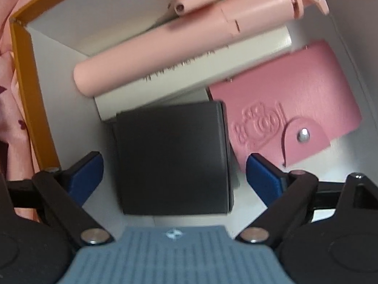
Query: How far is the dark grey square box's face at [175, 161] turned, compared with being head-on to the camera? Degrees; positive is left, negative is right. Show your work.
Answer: Normal (right, down, forward): [-0.15, 0.04, -0.99]
Result: 11
